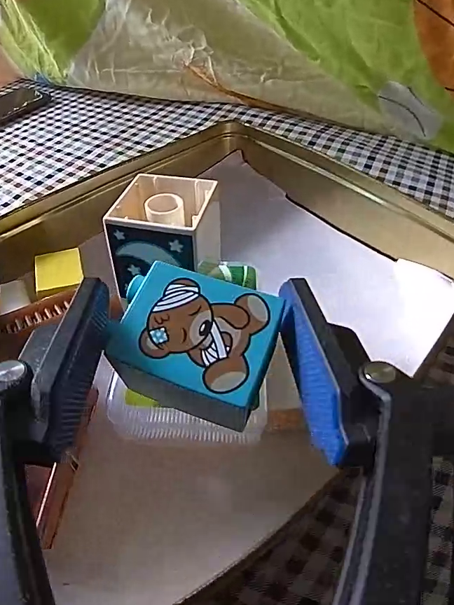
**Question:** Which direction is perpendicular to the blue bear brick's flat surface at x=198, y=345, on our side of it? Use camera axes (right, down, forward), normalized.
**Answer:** [-0.02, -0.46, -0.89]

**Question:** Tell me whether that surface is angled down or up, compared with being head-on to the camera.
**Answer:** up

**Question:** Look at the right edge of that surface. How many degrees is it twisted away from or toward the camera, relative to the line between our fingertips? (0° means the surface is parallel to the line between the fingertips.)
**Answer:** 5 degrees toward

